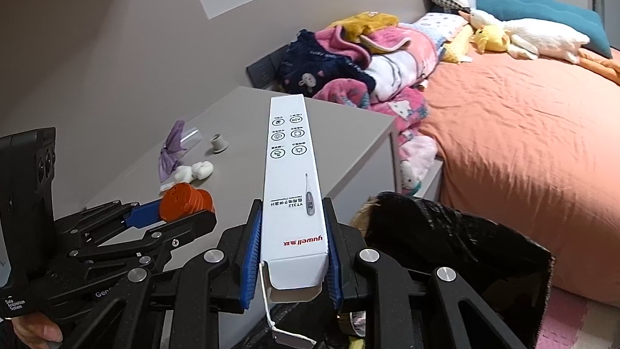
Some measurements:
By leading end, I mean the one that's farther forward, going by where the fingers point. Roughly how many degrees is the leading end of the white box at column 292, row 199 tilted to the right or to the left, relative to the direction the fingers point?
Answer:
3° left
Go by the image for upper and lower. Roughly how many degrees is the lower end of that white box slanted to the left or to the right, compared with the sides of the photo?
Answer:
3° right
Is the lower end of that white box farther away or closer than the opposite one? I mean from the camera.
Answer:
closer
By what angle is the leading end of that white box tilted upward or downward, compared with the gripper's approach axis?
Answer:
20° up
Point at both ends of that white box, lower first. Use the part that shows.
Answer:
column 298, row 301 and column 286, row 95
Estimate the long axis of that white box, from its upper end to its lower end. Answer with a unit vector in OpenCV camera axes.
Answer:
(0.10, 0.66, -0.74)
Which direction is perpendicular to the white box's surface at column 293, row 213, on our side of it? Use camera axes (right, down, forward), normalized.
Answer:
(-0.11, -0.75, -0.65)
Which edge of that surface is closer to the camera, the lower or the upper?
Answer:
lower
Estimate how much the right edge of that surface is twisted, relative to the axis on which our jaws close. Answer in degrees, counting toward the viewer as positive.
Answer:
9
